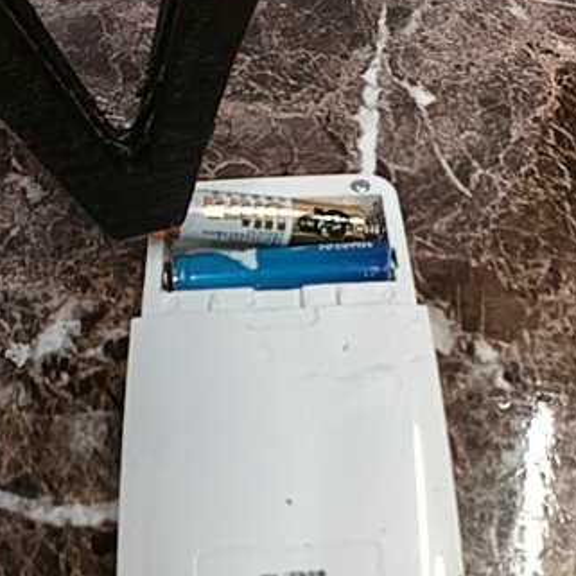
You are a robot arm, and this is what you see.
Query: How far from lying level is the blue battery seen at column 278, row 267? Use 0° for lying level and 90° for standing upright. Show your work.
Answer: Ends: right column 393, row 263; left column 163, row 274
Axis, left to right (right, down, forward): x=1.00, y=-0.05, z=0.00
Up: x=-0.02, y=-0.53, z=-0.85
Result: 0°
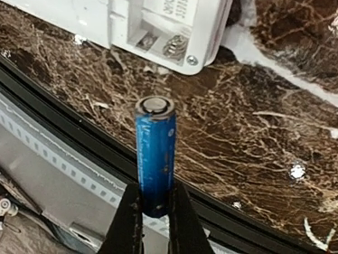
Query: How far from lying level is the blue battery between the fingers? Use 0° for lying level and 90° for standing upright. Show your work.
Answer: Ends: upper column 156, row 96; lower column 153, row 217
Axis, lower to upper (right, down, forward): x=0.04, y=-0.77, z=-0.63
Up: x=-0.41, y=0.73, z=-0.55
Result: 13°
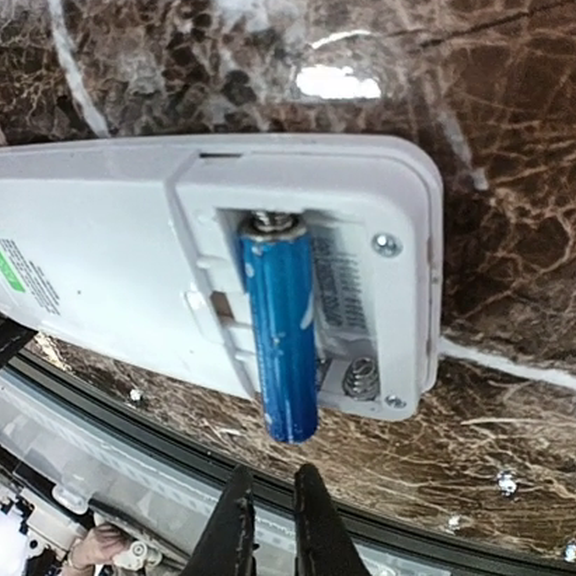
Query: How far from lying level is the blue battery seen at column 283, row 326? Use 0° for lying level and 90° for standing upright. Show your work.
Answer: Ends: upper column 271, row 210; lower column 295, row 442
Axis, lower to upper (right, down, forward): x=-0.08, y=-0.85, z=-0.52
Up: x=-0.36, y=0.68, z=-0.63
Result: 13°
